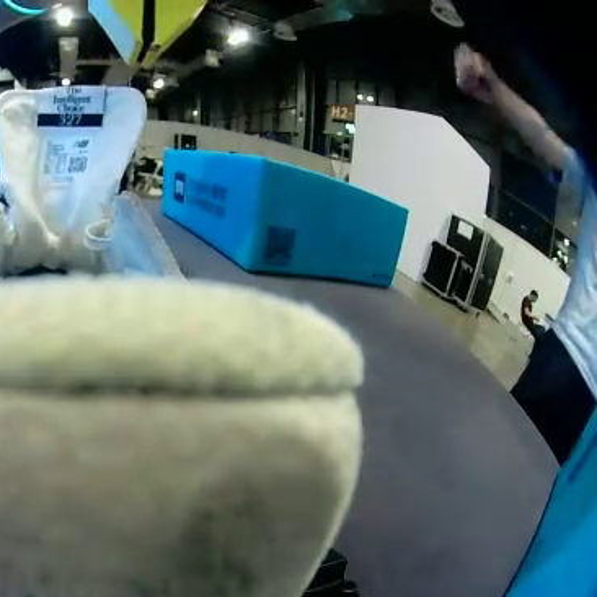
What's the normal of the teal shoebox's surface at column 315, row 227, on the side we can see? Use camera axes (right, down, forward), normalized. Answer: x=0.57, y=0.43, z=-0.70
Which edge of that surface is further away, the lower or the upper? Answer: lower
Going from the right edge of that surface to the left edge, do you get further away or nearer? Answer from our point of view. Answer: nearer
